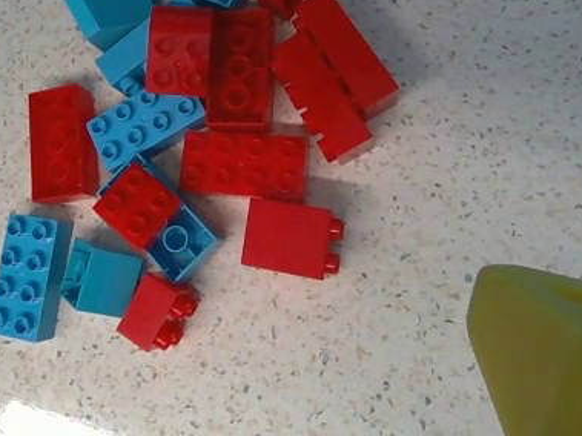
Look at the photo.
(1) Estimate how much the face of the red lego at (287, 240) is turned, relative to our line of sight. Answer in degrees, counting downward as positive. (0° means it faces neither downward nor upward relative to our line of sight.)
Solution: -2
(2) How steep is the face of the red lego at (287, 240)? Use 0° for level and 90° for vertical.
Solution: 0 degrees
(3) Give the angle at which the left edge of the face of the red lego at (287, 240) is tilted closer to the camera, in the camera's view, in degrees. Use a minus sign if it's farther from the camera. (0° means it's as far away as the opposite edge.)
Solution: -8
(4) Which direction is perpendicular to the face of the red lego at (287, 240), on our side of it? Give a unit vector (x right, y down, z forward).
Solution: [-0.13, -0.06, -0.99]
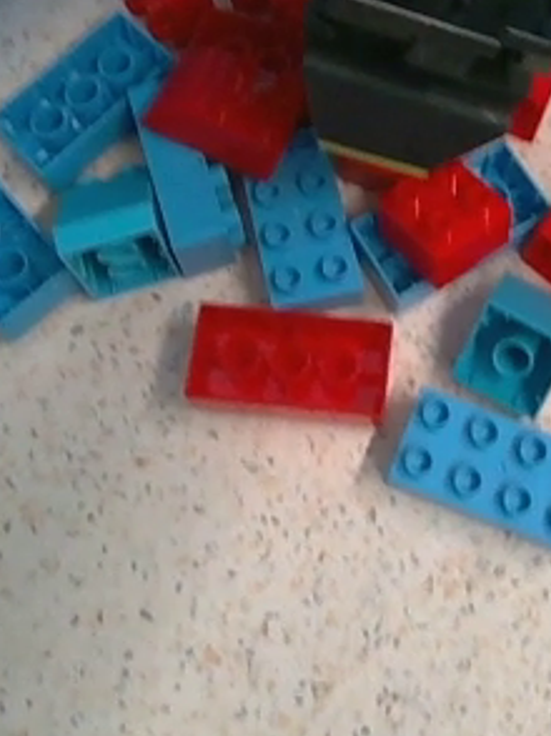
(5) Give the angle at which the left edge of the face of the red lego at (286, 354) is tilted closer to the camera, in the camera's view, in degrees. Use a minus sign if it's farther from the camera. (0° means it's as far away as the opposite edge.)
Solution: -2
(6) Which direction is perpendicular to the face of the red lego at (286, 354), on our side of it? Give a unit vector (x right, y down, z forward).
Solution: [-0.04, -0.16, -0.99]
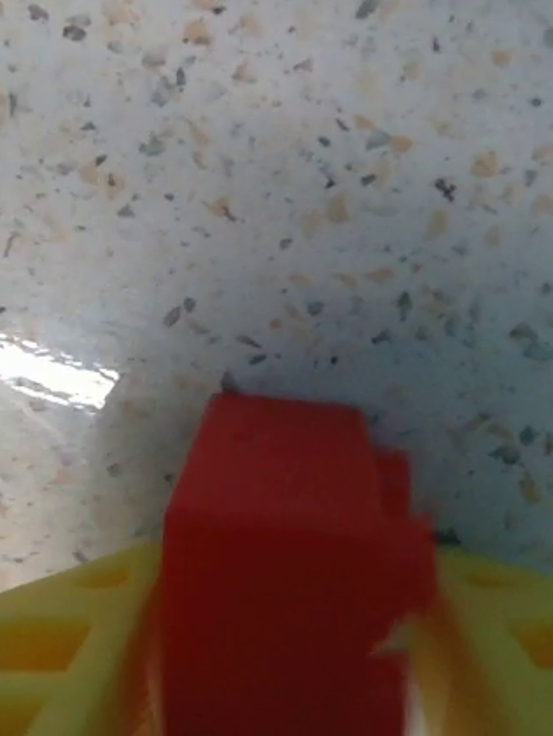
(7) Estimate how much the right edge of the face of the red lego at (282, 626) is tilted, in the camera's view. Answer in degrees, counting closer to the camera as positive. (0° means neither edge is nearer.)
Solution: 4
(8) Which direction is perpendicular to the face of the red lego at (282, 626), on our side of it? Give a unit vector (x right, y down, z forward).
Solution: [-0.07, 0.31, -0.95]
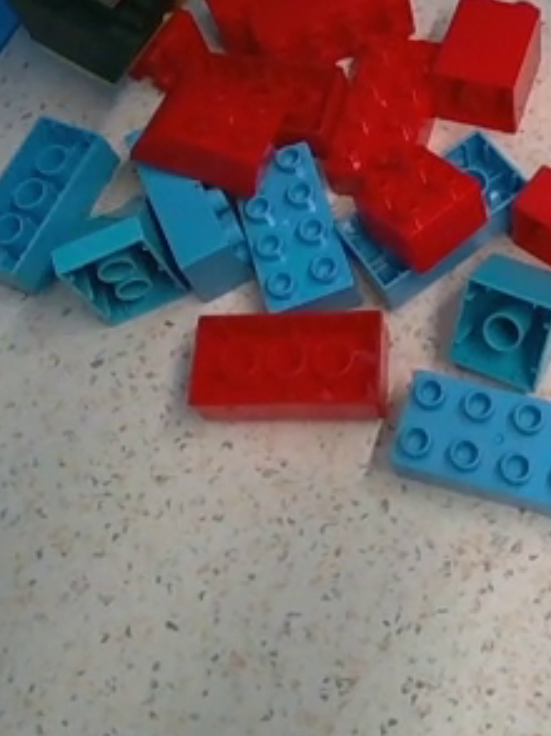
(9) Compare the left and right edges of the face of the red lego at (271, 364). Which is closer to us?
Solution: Right
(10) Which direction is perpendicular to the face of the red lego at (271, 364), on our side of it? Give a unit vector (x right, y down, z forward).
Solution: [-0.22, -0.32, -0.92]
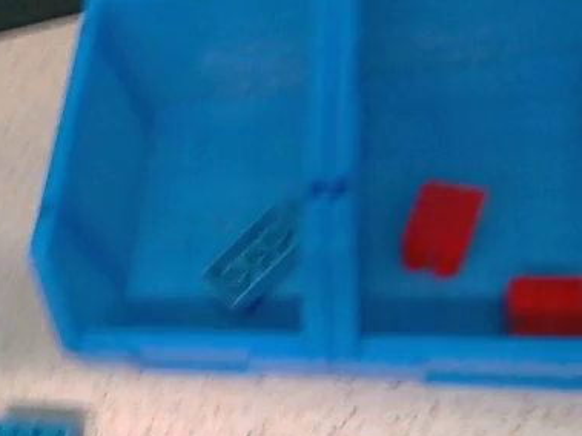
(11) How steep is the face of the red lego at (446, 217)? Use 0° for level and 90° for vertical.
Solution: 1 degree
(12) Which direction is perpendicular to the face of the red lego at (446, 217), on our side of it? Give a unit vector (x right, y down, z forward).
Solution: [-0.12, -0.51, -0.85]
